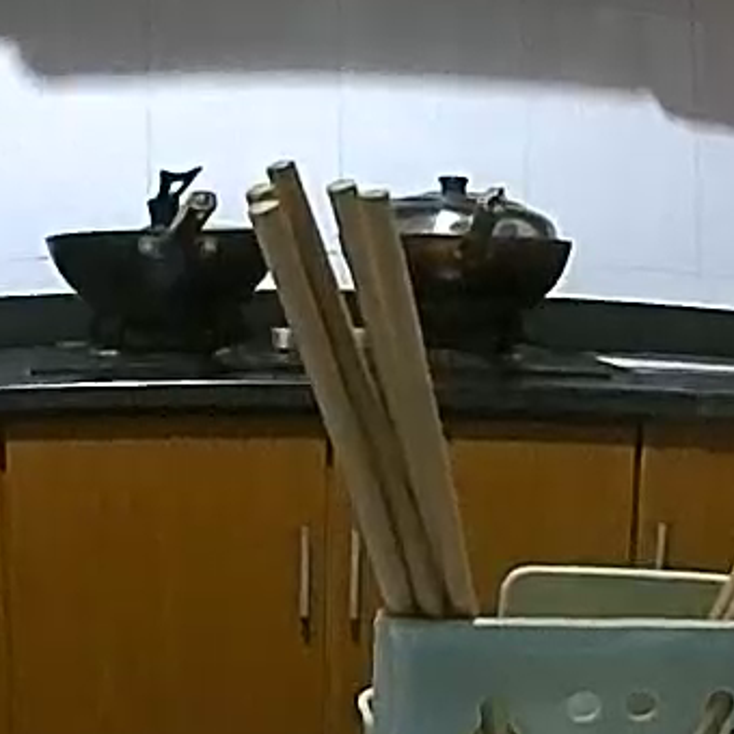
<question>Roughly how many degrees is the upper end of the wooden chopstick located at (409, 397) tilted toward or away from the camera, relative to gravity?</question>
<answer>23 deg toward the camera.</answer>
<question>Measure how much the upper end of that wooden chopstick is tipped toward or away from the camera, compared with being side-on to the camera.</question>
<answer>27 deg toward the camera.</answer>
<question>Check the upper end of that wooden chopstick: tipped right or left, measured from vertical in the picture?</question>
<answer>Left.</answer>
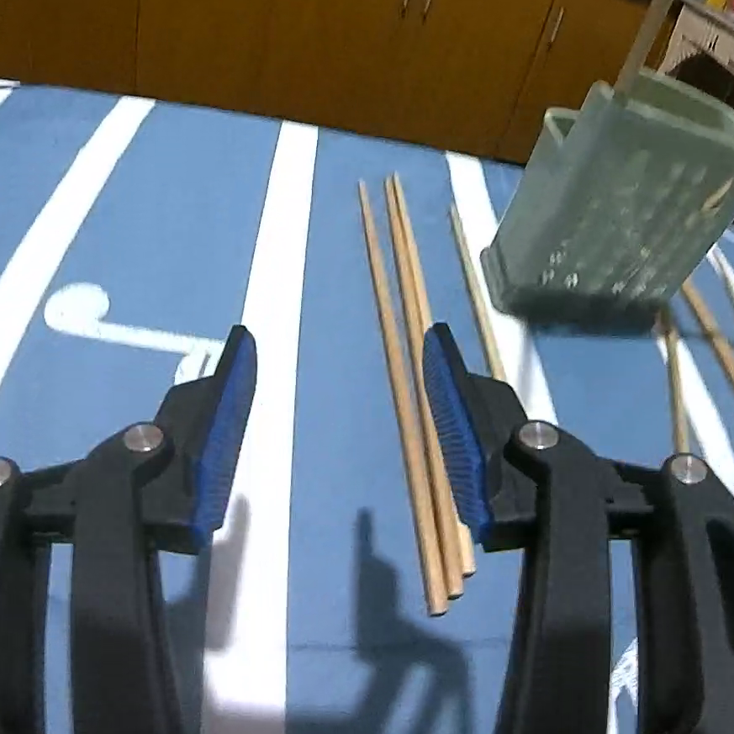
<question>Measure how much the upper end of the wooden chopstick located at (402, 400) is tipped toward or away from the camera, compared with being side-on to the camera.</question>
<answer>36 deg away from the camera.</answer>
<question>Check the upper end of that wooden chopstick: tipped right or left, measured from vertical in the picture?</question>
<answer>Left.</answer>
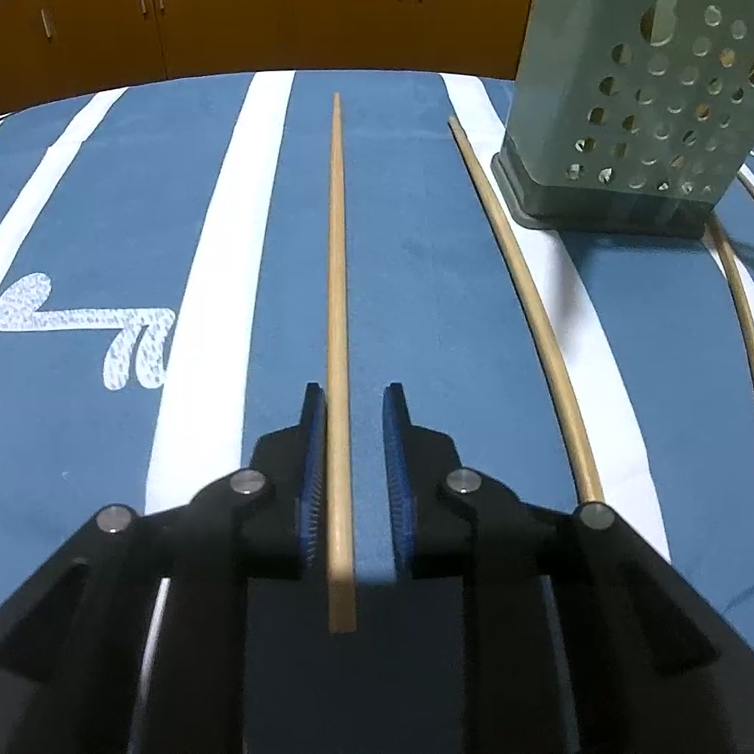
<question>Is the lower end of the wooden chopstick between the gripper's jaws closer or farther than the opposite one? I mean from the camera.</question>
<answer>Closer.</answer>
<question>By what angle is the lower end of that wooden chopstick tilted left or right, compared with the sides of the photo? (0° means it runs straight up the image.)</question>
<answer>1 deg right.</answer>
